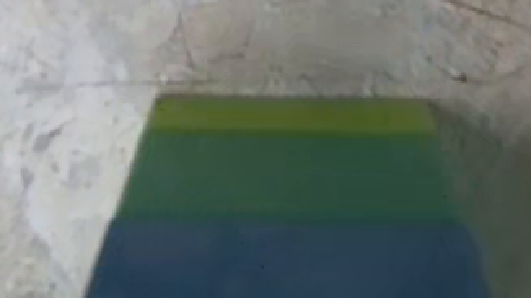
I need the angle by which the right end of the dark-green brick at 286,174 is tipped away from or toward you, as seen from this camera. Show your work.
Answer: Ends: right 454,176; left 119,172
Axis, left to right (right, down, forward): [1.00, 0.01, 0.00]
Result: away by 1°
